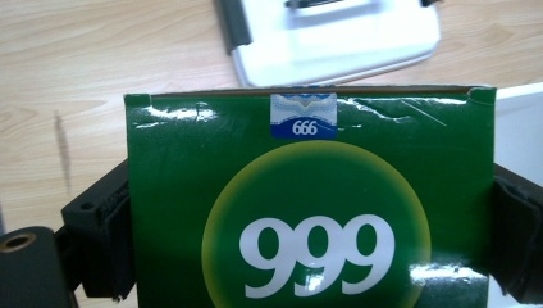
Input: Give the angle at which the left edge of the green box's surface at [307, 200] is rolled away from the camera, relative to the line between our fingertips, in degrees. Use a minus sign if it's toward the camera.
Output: -1
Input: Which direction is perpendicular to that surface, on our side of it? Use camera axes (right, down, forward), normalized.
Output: (0.02, 0.07, -1.00)
